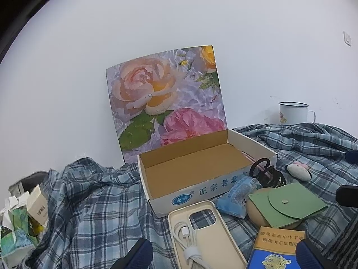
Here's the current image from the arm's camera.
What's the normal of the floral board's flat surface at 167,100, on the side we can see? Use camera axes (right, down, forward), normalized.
(0.08, 0.04, -1.00)

